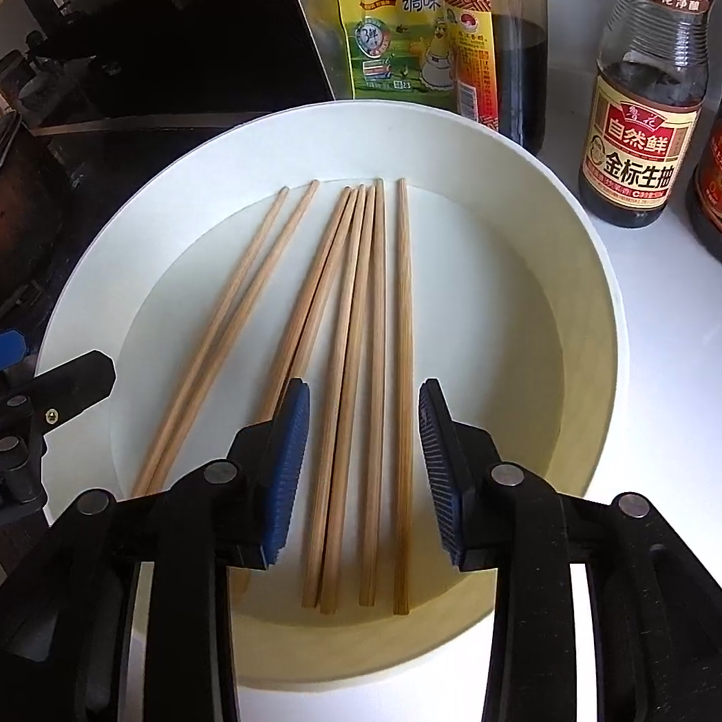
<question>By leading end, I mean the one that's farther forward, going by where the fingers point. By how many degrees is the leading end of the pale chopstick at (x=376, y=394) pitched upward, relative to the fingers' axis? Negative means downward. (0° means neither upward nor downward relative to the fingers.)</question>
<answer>45</answer>
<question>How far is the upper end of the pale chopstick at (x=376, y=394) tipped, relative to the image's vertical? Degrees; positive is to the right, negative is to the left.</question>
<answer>2</answer>
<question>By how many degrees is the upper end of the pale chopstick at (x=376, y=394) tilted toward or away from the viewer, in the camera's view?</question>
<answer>22° away</answer>
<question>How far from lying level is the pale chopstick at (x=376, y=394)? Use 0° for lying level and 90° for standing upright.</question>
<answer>1°</answer>
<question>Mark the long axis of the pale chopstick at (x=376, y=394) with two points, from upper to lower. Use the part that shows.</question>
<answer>(x=381, y=179) and (x=368, y=606)</answer>
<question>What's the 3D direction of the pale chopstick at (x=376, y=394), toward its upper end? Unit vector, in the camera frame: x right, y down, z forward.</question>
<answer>(0.04, -0.93, 0.37)</answer>
